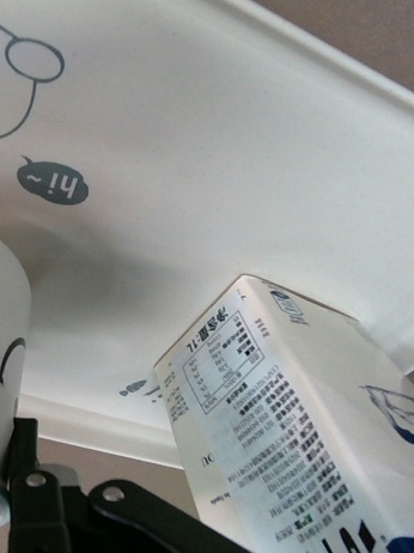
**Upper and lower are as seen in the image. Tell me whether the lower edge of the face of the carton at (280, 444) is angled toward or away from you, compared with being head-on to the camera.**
toward

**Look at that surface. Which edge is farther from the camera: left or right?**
left

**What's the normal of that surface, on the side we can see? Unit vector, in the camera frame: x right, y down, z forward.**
(-0.73, -0.29, -0.62)

